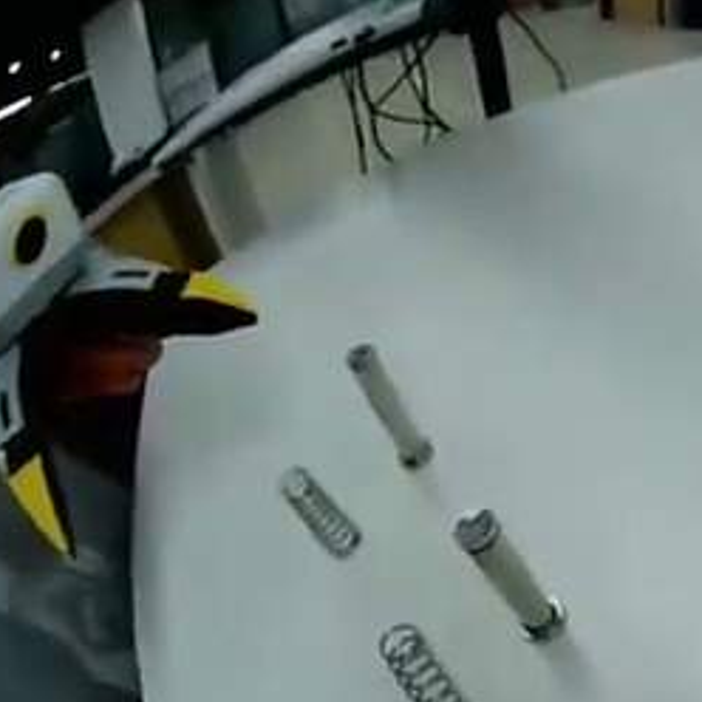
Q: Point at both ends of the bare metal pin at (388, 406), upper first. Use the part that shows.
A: (355, 346) and (423, 464)
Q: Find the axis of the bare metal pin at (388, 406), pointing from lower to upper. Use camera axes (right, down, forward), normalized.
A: [-0.44, -0.73, -0.52]
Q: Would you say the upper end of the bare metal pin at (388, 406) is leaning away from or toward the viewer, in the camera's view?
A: toward
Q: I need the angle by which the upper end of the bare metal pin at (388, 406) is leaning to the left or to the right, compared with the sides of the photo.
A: 30 degrees left
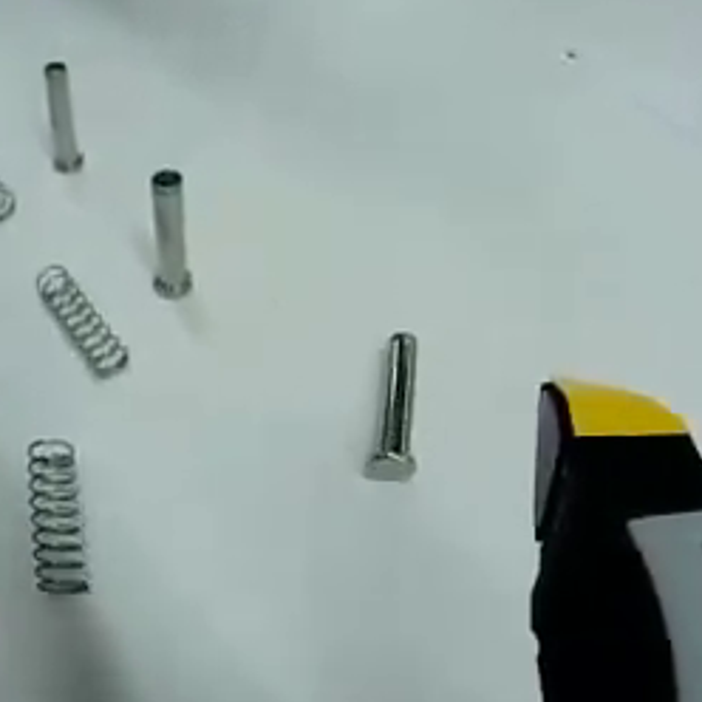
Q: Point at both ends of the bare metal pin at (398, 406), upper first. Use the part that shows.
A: (403, 332) and (391, 480)
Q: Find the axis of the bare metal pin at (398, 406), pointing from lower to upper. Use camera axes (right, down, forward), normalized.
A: [0.10, -0.78, 0.62]
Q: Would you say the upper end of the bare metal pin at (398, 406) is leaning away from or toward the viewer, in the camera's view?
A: away
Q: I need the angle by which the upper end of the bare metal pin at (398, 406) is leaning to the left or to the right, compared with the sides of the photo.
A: 5 degrees right
